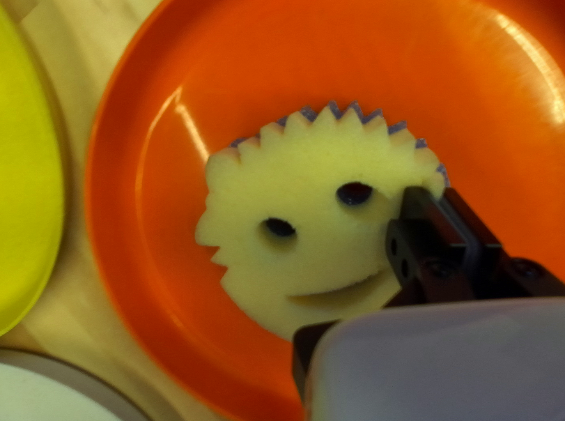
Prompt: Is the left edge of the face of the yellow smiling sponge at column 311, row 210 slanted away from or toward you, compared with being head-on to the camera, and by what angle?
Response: Away by 6 degrees

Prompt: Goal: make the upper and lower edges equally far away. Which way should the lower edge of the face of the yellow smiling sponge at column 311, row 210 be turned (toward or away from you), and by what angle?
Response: Turn it toward me by 26 degrees

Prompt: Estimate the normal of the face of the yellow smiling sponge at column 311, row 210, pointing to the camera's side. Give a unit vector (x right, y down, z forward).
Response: [-0.15, 0.44, -0.88]

